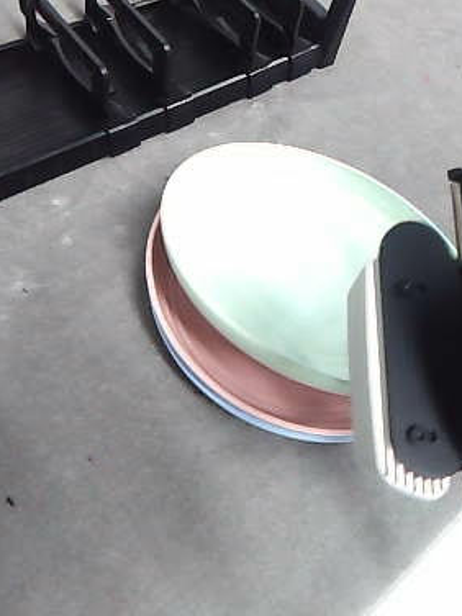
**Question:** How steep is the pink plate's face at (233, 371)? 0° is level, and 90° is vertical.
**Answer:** 6°

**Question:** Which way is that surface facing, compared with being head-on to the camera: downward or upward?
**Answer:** up

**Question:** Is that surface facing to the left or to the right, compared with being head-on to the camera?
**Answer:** right

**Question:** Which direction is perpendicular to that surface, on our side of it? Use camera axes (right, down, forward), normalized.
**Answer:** x=0.15, y=-0.40, z=-0.90

